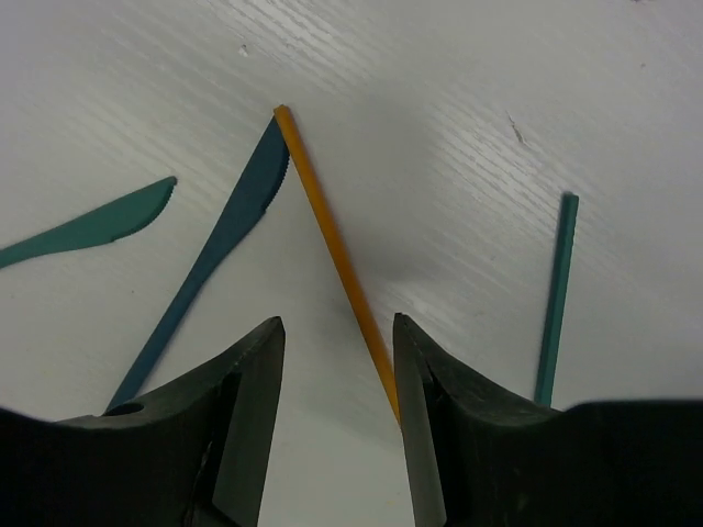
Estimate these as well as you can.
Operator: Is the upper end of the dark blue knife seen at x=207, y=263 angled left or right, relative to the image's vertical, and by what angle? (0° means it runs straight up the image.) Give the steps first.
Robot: Ends: upper x=293, y=132; lower x=113, y=411
Result: 33° right
